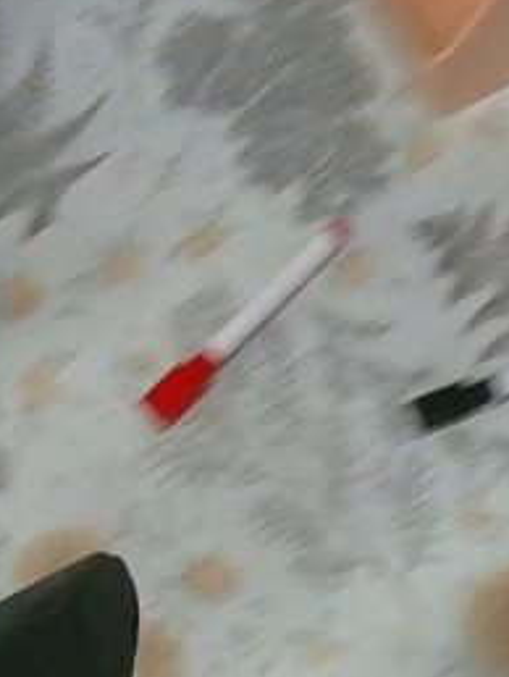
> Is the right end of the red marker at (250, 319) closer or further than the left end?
Further.
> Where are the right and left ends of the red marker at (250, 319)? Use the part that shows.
(347, 223) and (152, 417)
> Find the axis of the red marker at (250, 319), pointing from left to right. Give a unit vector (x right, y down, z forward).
[0.69, -0.70, 0.18]
